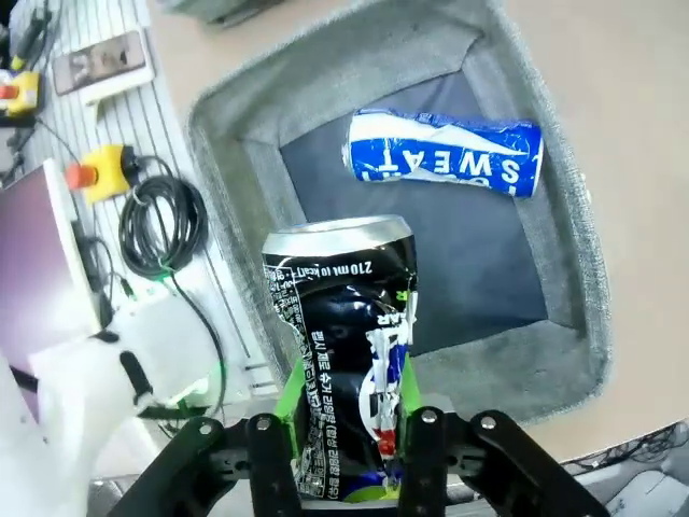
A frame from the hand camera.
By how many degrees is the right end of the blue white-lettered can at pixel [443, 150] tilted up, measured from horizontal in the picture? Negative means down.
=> -6
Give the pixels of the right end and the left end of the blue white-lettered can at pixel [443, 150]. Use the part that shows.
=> [541, 164] and [344, 143]
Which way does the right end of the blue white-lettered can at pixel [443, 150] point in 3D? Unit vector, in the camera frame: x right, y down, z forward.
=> x=0.96, y=0.13, z=-0.25
